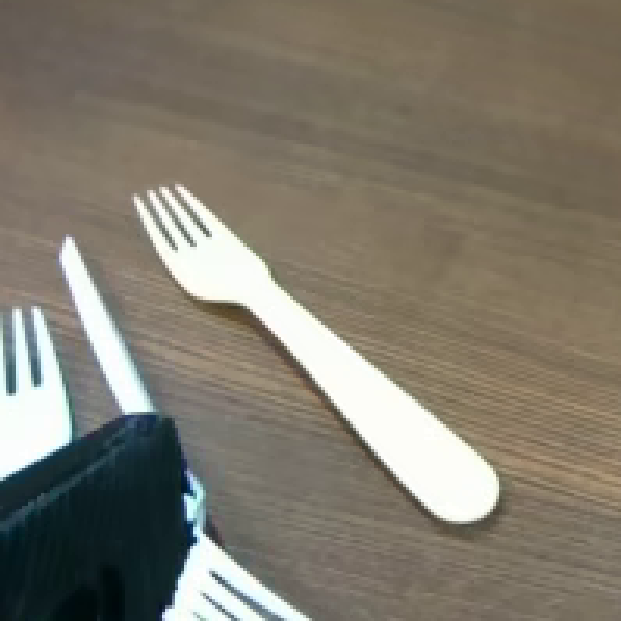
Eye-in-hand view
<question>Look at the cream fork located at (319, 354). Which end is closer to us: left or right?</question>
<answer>the right end</answer>
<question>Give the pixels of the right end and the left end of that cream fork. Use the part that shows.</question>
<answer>(491, 510) and (142, 192)</answer>
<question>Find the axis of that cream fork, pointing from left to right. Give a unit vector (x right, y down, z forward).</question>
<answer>(0.61, 0.56, -0.56)</answer>
